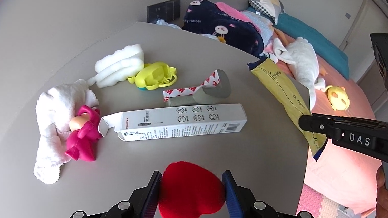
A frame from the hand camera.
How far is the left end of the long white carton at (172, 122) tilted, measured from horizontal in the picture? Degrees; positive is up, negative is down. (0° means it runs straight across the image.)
-4
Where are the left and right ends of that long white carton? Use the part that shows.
(98, 129) and (246, 118)
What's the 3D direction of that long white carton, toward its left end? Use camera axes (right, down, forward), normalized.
[-0.98, 0.05, -0.18]
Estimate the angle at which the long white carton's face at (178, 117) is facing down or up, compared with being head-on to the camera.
Up by 37°
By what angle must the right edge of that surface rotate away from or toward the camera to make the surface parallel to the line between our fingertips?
Turn it toward the camera by 5°
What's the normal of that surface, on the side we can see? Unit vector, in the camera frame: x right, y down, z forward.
[0.11, -0.64, -0.76]
